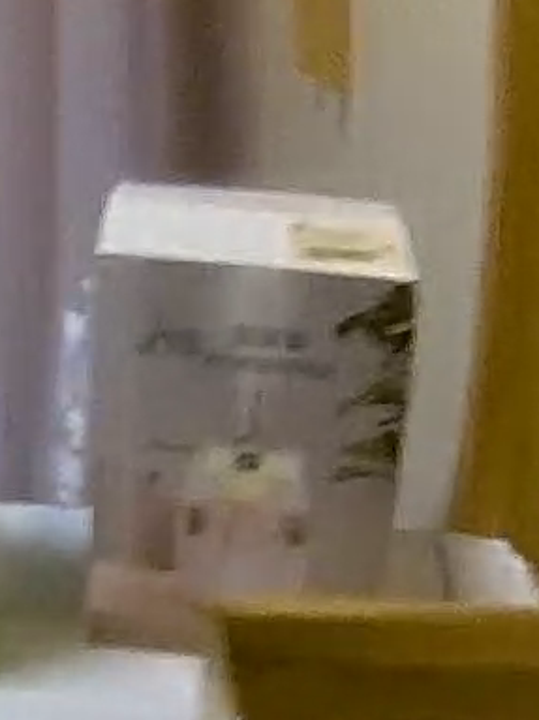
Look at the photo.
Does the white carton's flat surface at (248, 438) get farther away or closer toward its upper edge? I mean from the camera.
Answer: Closer
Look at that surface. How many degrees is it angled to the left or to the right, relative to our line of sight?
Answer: 1 deg to the left
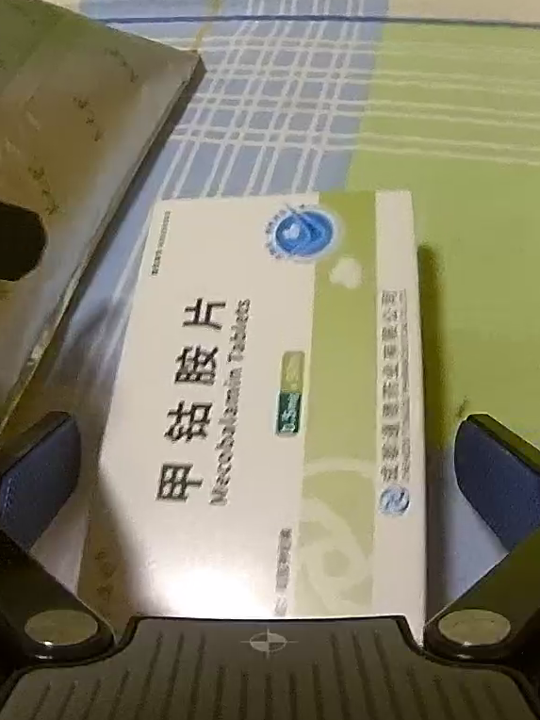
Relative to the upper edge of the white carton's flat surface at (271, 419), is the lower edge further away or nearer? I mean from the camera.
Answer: Nearer
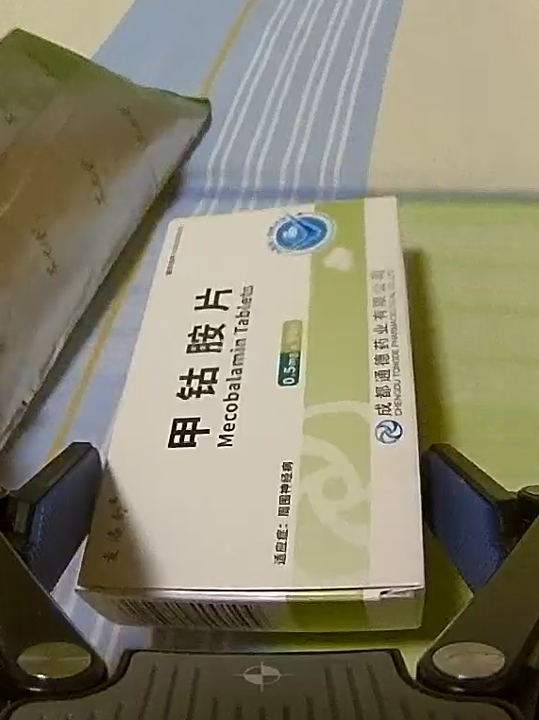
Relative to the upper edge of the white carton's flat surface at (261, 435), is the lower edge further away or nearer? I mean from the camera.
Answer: Nearer
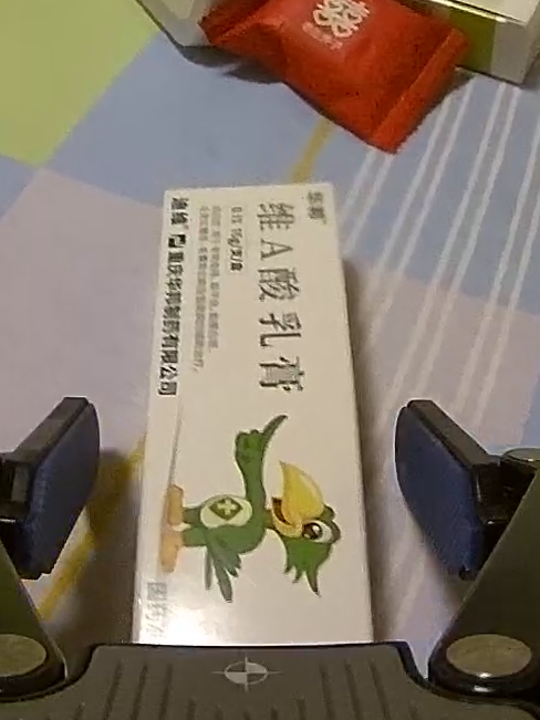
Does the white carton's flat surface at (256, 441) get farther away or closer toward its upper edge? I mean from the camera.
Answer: Farther away
